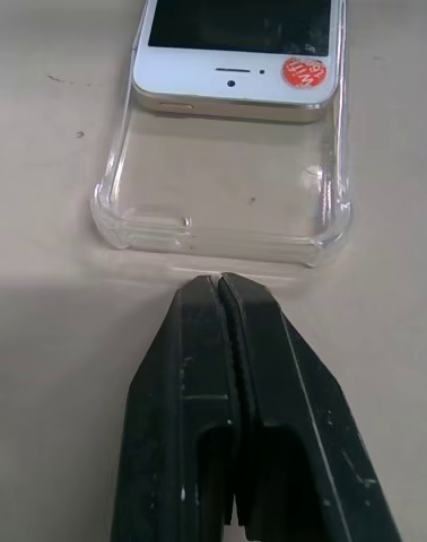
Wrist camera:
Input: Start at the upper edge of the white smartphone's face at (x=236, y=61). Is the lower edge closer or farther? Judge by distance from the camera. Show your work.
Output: Normal (right, down, forward): x=0.03, y=-0.42, z=-0.91
Result: Closer.
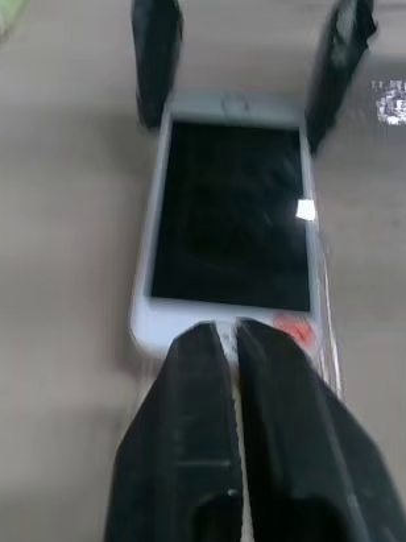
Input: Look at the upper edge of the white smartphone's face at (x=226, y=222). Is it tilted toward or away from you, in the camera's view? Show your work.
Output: Normal (right, down, forward): x=0.09, y=-0.61, z=-0.79
Result: Away from me.
